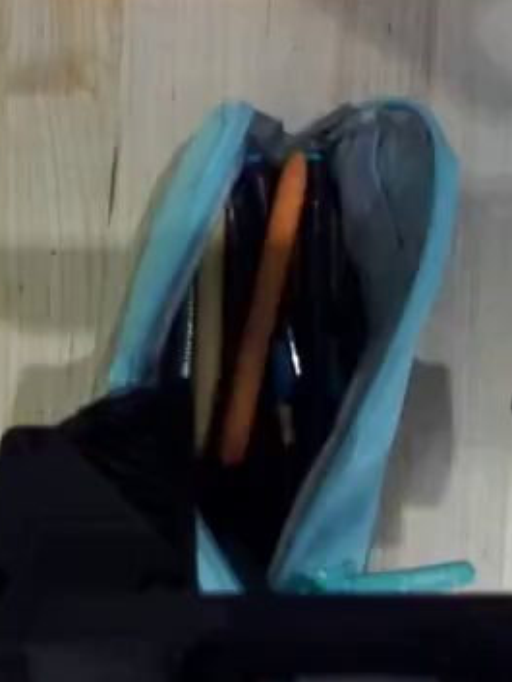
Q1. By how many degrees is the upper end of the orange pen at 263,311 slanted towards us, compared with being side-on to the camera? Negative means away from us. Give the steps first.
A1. Ends: upper 301,153; lower 227,464
Axis, lower to upper (right, down, forward): x=0.23, y=-0.97, z=0.02
Result: -4

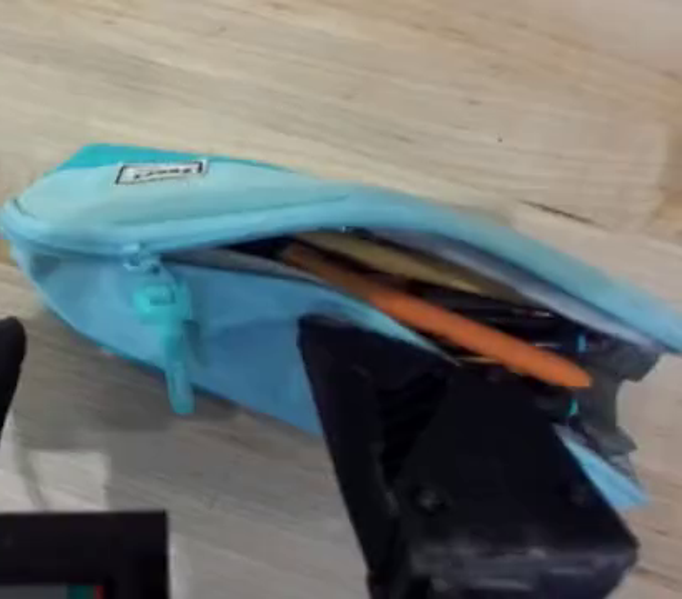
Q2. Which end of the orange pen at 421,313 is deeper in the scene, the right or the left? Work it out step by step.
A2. Ends: left 282,251; right 589,387
Axis, right to left (right, down, forward): x=-0.89, y=-0.41, z=-0.18
Result: Right.

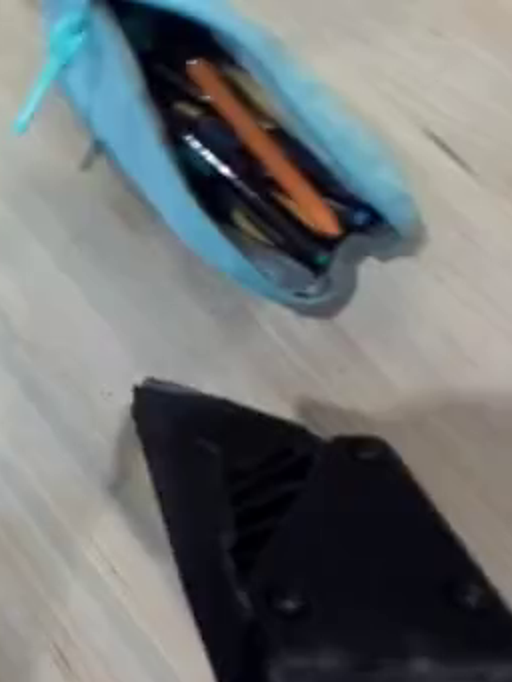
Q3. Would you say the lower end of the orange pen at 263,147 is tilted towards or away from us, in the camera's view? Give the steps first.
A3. Ends: lower 336,237; upper 191,59
Axis, upper to lower (right, down, forward): x=0.56, y=0.82, z=-0.11
Result: Towards.

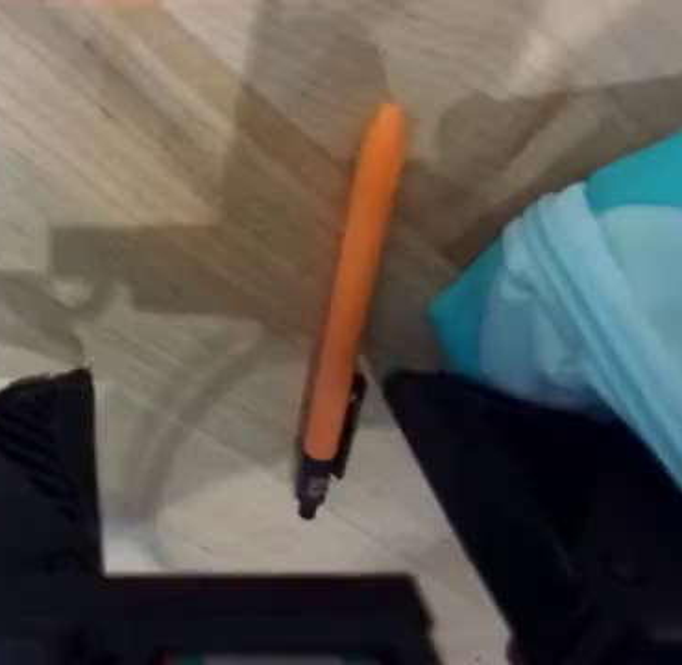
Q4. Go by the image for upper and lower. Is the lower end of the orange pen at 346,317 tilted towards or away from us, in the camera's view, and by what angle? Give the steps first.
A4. Ends: lower 304,517; upper 391,104
Axis, upper to lower (right, down, forward): x=-0.16, y=0.80, z=0.58
Result: 37° away.

